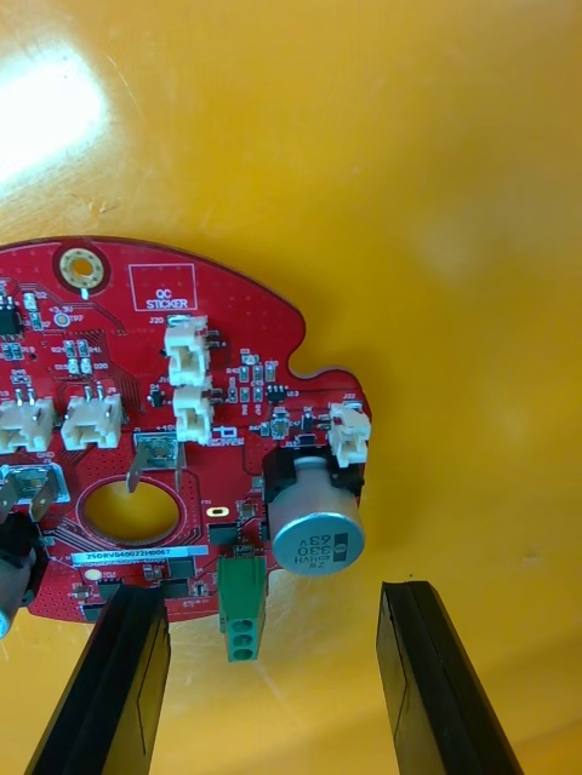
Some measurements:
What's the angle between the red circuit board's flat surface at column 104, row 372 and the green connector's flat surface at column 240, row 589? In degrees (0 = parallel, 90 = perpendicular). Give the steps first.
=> Normal (right, down, forward): (0.12, 0.53, -0.84)
Other normal: (0.04, -0.78, -0.62)
Result: 84°.
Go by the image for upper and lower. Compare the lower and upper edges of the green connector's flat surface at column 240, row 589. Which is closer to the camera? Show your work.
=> Normal (right, down, forward): (0.04, -0.78, -0.62)
Result: Lower.
